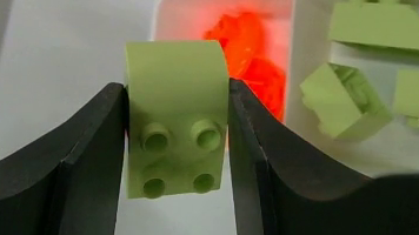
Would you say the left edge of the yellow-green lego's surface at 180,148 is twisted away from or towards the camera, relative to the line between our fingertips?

towards

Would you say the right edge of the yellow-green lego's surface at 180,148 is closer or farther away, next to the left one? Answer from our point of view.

farther away

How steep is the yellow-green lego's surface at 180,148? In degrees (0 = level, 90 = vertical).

66°

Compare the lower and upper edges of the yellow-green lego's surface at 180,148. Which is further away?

lower

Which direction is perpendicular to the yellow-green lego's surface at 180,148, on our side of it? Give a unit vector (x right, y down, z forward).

x=0.20, y=0.52, z=-0.83

